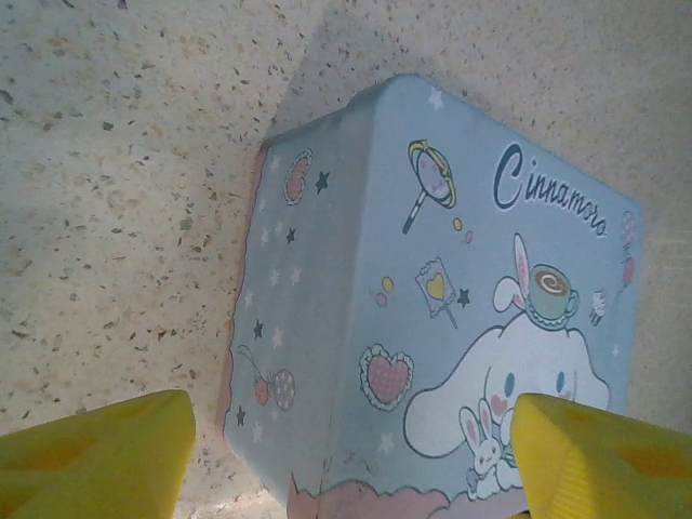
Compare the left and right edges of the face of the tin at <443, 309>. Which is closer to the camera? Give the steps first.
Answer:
Normal (right, down, forward): x=0.59, y=0.05, z=-0.81
Result: the left edge
